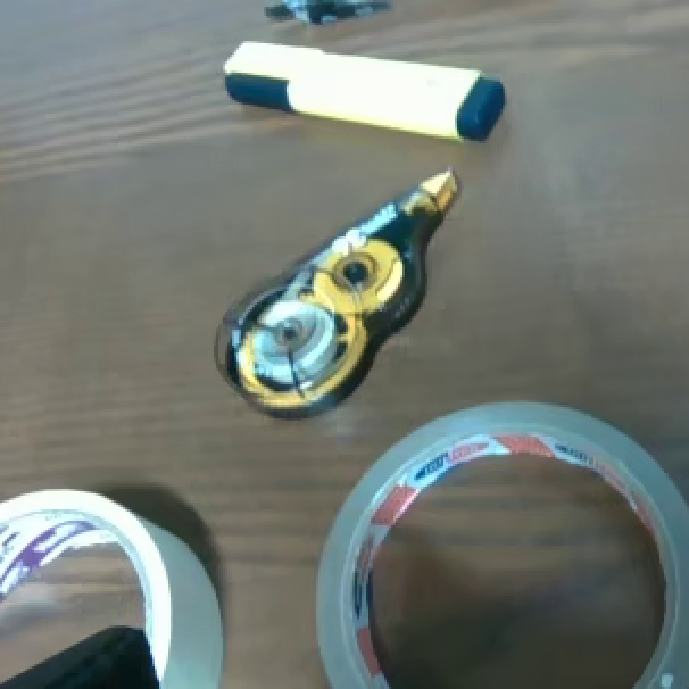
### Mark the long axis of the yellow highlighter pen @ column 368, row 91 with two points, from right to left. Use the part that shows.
column 502, row 111 and column 226, row 71

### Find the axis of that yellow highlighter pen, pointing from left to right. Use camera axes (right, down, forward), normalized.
[0.80, 0.24, -0.55]

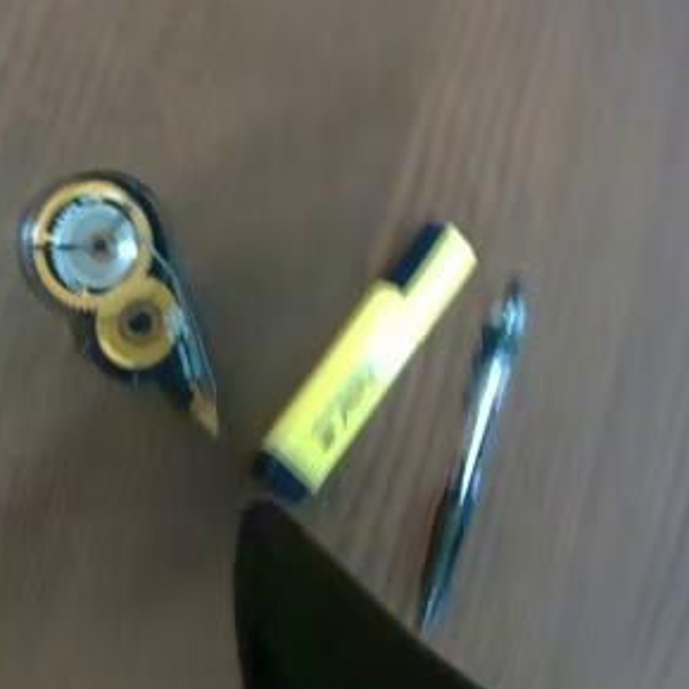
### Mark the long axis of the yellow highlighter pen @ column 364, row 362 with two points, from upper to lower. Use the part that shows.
column 457, row 228 and column 274, row 492

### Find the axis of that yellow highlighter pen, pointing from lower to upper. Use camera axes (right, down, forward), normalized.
[0.54, -0.79, 0.30]

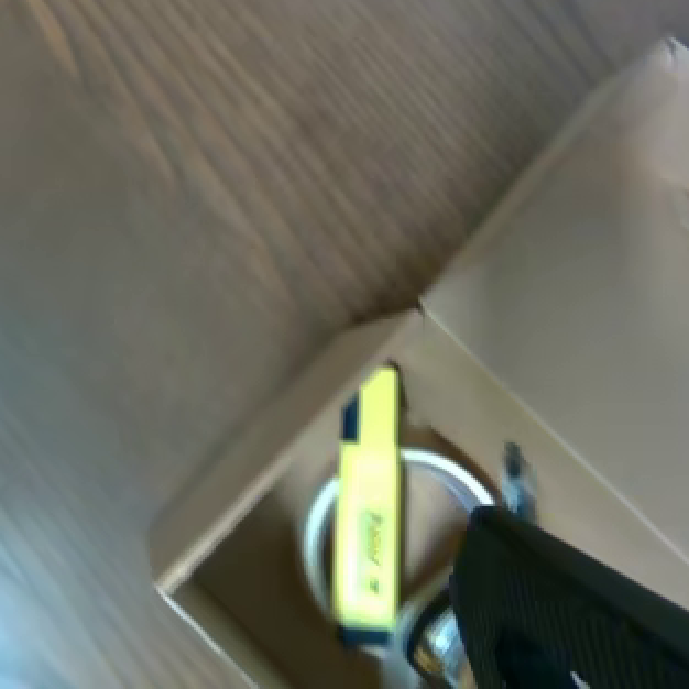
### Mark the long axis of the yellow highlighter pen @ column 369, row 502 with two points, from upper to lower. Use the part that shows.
column 372, row 367 and column 365, row 648

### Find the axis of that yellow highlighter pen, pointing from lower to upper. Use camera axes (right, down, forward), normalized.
[0.04, -1.00, 0.06]

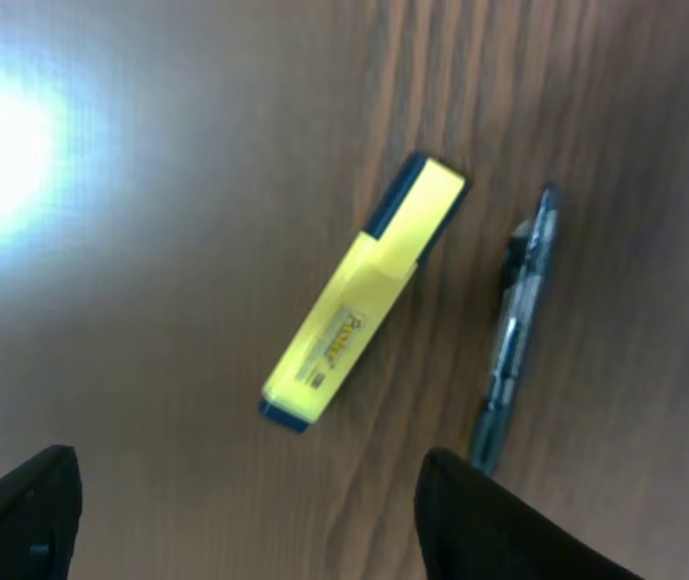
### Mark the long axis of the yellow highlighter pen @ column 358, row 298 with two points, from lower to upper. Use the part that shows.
column 275, row 423 and column 444, row 166

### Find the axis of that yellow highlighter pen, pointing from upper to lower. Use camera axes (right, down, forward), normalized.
[-0.53, 0.83, 0.18]

